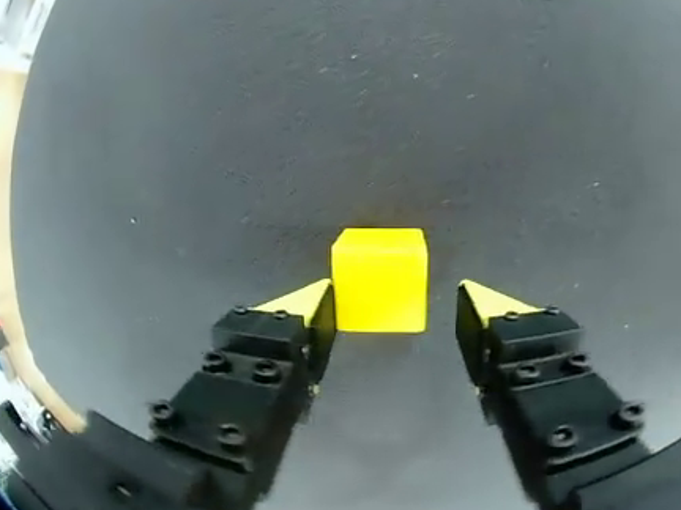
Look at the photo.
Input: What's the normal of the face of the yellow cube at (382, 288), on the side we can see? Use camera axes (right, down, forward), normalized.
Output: x=-0.17, y=0.27, z=-0.95
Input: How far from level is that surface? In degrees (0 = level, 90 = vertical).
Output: 1 degree
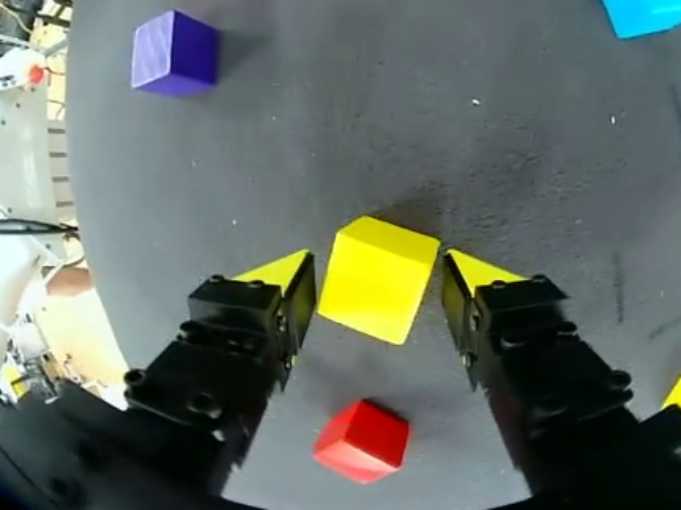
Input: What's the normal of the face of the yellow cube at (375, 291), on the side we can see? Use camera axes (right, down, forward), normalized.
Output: x=-0.35, y=0.30, z=-0.89
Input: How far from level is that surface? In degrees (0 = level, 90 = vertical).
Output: 1 degree
